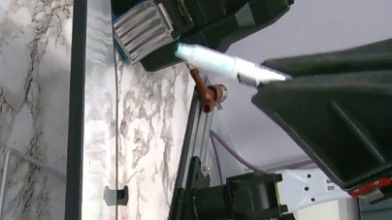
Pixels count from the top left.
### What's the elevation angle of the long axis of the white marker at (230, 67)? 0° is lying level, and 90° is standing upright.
39°

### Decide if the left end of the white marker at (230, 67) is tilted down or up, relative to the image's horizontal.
Up

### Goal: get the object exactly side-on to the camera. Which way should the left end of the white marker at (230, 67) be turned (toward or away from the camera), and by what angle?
Turn it 23° away from the camera

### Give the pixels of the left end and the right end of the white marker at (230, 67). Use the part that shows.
(175, 50) and (287, 84)

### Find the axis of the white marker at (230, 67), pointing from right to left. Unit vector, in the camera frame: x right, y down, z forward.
(-0.90, -0.28, -0.34)

